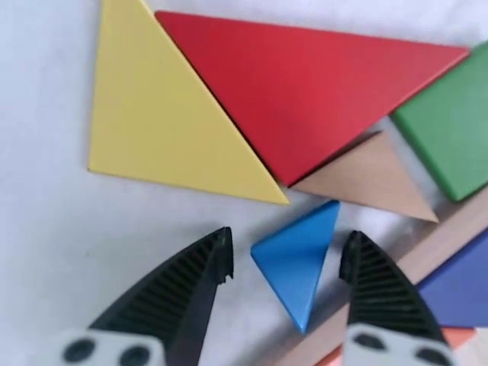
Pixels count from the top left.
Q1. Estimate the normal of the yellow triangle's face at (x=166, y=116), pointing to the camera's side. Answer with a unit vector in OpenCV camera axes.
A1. (-0.09, 0.22, -0.97)

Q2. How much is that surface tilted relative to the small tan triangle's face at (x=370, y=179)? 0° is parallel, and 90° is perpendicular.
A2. 1°

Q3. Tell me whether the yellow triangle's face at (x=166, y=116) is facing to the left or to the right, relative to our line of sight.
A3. left

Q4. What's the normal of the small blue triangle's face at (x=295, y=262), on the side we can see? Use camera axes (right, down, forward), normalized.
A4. (-0.09, 0.16, -0.98)

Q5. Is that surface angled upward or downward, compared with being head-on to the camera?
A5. down

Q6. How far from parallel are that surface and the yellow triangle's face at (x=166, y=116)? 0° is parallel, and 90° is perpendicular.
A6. 3°

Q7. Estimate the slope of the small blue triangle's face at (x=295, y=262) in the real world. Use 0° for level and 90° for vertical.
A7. 4°

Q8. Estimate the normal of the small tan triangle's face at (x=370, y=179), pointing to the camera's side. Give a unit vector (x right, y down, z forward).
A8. (-0.10, 0.24, -0.97)

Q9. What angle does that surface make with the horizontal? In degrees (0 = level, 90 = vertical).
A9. 1°

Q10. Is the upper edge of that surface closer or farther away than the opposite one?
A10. closer

